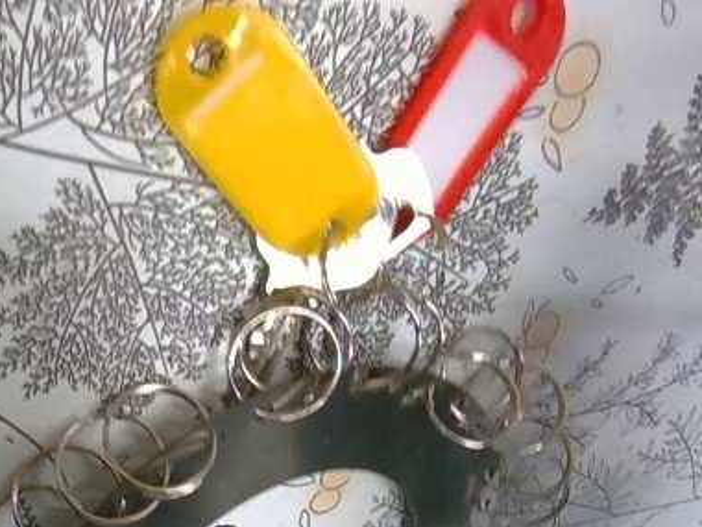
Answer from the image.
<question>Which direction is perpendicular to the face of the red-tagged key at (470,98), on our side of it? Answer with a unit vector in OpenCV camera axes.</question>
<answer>x=0.51, y=0.36, z=-0.78</answer>
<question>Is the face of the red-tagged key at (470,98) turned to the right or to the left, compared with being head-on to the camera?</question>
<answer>Right.</answer>
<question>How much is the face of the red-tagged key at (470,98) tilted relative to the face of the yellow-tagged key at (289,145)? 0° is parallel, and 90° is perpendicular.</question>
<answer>5°.</answer>
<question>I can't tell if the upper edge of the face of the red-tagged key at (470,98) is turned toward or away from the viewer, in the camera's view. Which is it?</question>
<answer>Toward.</answer>
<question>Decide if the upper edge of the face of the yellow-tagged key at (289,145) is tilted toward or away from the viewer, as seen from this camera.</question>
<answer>Toward.</answer>
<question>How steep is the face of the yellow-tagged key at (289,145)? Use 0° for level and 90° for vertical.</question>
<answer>8°.</answer>
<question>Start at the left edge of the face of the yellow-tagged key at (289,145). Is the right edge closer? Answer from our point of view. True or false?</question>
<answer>False.</answer>
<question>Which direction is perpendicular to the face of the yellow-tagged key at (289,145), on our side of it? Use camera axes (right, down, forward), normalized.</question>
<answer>x=0.47, y=0.43, z=-0.77</answer>
